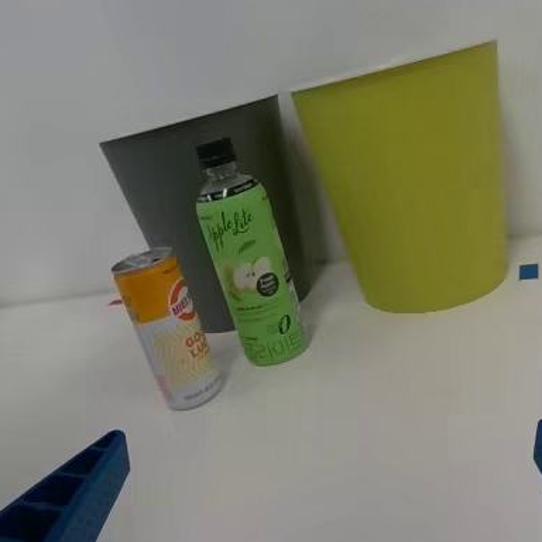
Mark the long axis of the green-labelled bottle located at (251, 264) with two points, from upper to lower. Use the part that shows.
(221, 163) and (280, 363)
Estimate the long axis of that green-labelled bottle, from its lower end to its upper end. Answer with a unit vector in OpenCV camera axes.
x=-0.26, y=-0.92, z=-0.30
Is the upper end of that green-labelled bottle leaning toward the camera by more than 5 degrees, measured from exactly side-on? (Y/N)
Y
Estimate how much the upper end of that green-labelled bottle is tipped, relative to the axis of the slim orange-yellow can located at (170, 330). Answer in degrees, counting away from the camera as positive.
0
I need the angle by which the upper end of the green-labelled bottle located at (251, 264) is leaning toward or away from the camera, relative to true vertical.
away from the camera by 1 degree
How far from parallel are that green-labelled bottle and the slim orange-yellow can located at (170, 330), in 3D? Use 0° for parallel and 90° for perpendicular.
2 degrees
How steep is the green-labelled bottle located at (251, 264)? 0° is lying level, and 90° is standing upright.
88 degrees
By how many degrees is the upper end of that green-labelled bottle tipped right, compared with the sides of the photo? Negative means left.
-16
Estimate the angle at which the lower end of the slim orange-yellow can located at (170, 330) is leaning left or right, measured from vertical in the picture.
right by 22 degrees
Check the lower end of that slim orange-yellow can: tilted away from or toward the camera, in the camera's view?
away from the camera
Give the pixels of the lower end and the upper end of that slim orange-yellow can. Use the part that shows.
(201, 405) and (139, 253)
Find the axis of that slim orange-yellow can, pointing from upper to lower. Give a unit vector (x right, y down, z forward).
x=0.29, y=0.91, z=0.30
